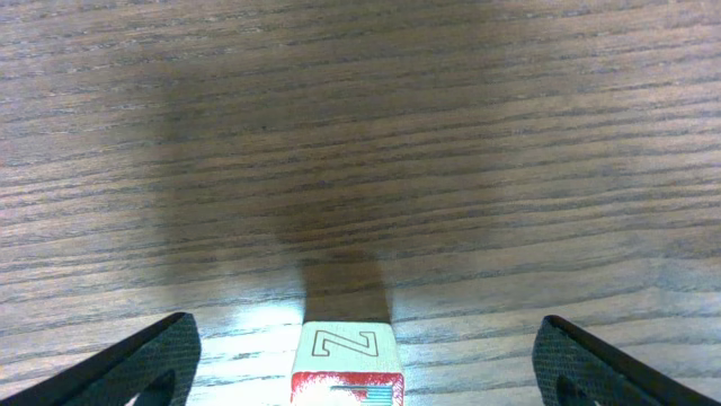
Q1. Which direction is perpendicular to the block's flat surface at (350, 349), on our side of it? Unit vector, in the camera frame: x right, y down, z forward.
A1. x=0.07, y=-0.99, z=-0.12

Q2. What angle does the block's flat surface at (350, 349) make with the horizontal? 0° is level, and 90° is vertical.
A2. 88°.

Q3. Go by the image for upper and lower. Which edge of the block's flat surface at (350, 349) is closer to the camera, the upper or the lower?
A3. Lower.

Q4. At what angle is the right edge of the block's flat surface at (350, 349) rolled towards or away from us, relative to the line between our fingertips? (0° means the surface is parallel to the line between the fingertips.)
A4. 4° away.

